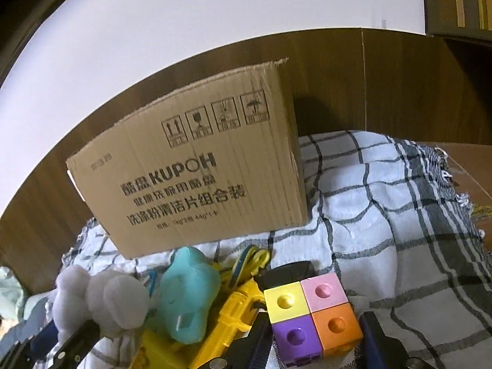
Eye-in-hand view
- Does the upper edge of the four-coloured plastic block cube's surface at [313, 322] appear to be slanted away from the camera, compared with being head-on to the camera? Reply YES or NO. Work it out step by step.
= Normal (right, down, forward): [-0.22, -0.88, -0.43]
Result: YES
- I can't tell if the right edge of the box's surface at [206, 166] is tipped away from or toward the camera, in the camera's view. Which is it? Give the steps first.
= Normal (right, down, forward): [-0.13, 0.51, -0.85]
Result: toward
